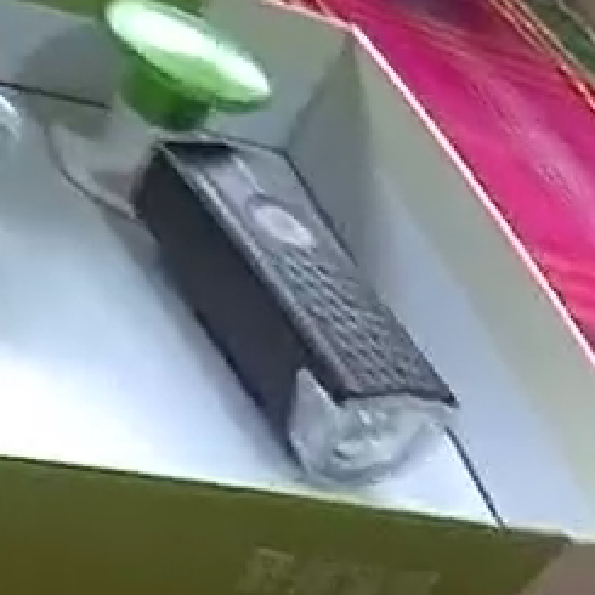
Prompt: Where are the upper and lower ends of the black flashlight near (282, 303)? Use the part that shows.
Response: (160, 137) and (397, 473)

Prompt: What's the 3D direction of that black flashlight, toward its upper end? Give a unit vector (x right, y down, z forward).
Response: [-0.48, -0.67, 0.56]

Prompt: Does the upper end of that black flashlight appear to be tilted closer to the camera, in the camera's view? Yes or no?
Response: no

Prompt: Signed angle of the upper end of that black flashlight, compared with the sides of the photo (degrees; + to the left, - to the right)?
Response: 35

